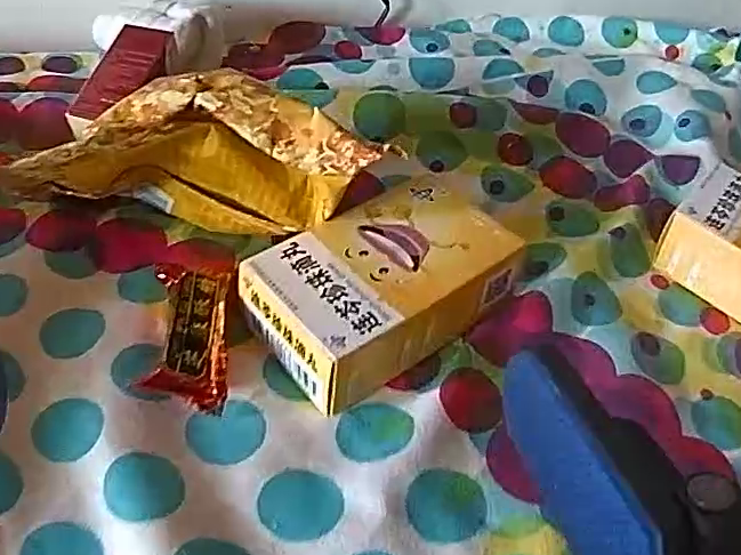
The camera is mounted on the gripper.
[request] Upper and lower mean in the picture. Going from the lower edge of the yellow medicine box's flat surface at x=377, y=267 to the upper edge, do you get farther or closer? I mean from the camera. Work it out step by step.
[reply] Normal (right, down, forward): [0.08, -0.71, -0.70]
Result: Farther.
